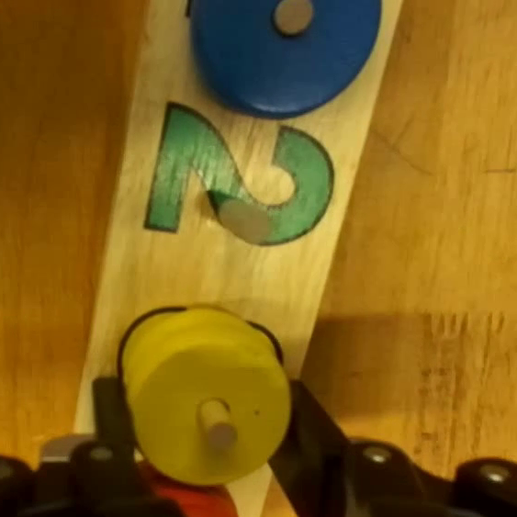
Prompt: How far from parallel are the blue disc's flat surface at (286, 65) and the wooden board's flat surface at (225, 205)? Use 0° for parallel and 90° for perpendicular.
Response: 3°

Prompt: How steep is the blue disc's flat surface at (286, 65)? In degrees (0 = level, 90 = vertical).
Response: 4°

